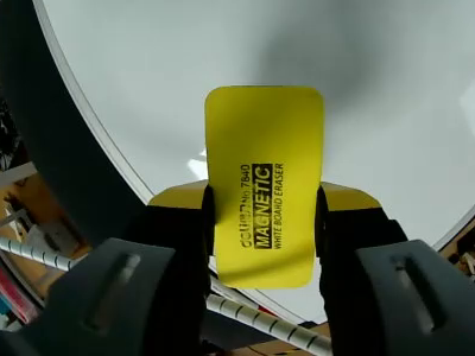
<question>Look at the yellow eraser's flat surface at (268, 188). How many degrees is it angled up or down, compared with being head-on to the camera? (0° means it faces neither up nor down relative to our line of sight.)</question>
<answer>21 deg down.</answer>
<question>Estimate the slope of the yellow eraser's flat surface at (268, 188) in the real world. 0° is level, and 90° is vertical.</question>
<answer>5 deg.</answer>
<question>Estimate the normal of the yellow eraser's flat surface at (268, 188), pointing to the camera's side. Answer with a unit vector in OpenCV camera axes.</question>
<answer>[-0.13, 0.32, -0.94]</answer>
